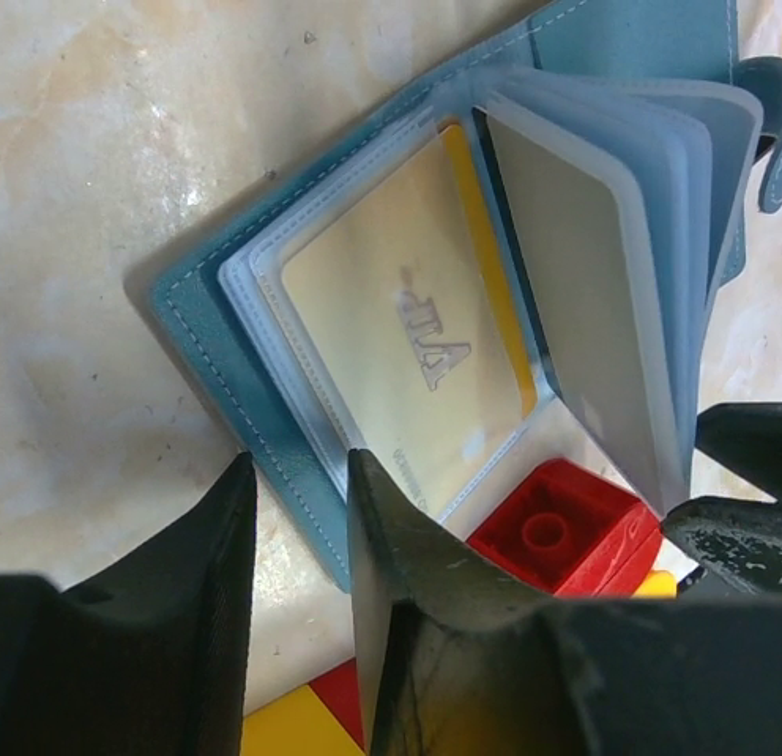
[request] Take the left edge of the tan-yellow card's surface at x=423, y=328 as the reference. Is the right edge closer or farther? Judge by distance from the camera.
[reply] Farther
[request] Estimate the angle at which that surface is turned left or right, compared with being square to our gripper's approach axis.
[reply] Right by 39°
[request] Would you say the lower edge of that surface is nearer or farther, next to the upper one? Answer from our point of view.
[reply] Farther
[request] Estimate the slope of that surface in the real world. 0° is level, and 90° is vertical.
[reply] 3°
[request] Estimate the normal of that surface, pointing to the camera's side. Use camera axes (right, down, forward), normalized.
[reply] (0.67, 0.30, -0.68)
